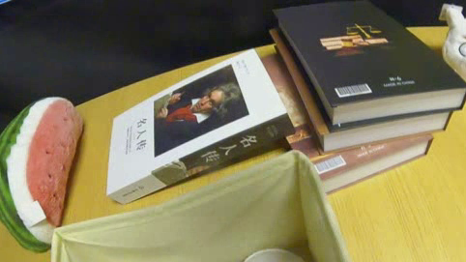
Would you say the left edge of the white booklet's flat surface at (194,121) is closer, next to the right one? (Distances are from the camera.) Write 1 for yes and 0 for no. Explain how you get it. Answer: Normal (right, down, forward): x=-0.41, y=-0.59, z=-0.70
Result: 0
